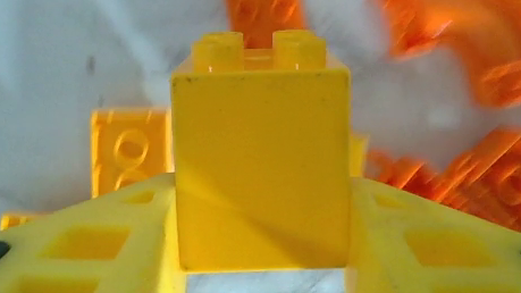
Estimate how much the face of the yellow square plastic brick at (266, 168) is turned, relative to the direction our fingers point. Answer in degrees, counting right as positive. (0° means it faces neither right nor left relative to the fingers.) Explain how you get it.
Normal (right, down, forward): [0.00, 0.26, -0.96]
Fingers: [0.02, -0.65, 0.76]
Result: 1
